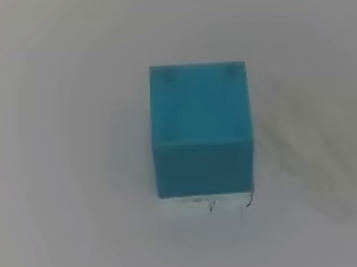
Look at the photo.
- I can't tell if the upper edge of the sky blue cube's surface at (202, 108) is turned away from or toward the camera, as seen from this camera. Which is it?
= Away
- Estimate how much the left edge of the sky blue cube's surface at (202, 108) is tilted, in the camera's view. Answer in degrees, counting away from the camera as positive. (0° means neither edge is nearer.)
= 4
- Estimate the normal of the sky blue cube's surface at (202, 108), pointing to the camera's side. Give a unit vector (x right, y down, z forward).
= [-0.08, -0.54, -0.84]
